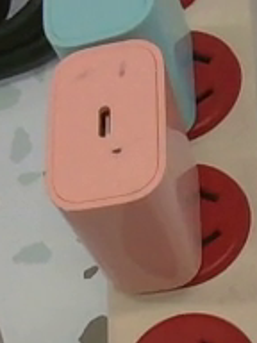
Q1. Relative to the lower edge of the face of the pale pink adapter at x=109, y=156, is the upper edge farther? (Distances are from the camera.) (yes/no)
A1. yes

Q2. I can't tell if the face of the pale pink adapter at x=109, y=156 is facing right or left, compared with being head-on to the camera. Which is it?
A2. left

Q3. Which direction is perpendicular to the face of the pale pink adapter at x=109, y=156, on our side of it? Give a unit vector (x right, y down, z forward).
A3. [-0.29, -0.55, -0.78]

